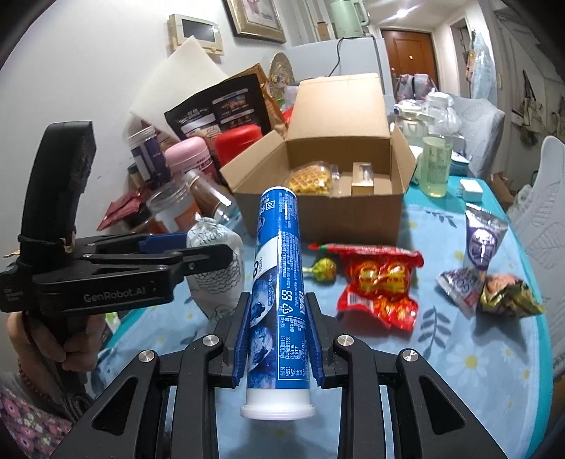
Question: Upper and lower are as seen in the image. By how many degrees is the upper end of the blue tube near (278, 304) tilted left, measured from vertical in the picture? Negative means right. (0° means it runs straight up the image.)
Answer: -1

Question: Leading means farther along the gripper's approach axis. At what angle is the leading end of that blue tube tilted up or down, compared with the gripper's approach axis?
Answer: 36° up.

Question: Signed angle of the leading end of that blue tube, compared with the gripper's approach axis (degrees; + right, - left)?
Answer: 2

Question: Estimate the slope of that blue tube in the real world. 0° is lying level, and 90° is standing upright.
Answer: 10°.

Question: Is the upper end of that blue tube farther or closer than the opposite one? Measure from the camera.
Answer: Farther.

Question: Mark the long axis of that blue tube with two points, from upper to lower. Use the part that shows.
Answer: (281, 187) and (275, 420)

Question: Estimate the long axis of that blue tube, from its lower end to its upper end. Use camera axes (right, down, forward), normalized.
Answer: [0.01, -0.74, 0.67]

